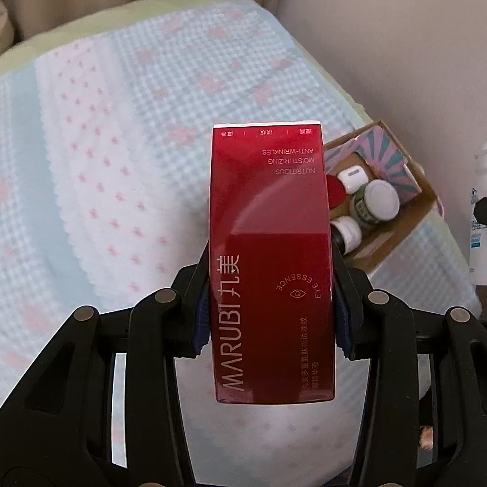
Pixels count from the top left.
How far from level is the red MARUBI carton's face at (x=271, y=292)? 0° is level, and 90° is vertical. 17 degrees.
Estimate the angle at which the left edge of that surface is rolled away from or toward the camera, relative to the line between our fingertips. 1 degree away from the camera.
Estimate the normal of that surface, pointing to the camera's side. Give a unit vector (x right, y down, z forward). (-0.11, -0.07, -0.99)
